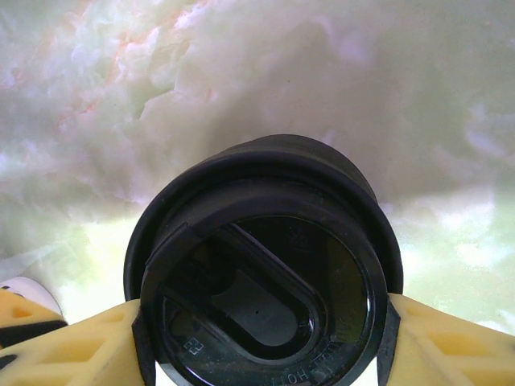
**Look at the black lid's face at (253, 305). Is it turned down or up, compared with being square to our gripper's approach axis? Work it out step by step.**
Normal (right, down, forward): (0.02, 0.22, -0.98)
Fingers: (0.01, -0.42, 0.91)
Result: Up

